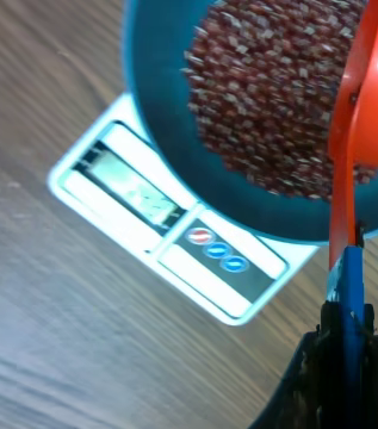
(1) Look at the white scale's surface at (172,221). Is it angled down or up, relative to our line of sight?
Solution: down
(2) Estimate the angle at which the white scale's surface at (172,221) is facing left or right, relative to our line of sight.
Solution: left by 16°
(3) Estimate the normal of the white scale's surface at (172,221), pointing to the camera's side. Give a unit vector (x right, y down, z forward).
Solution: x=-0.24, y=0.19, z=-0.95
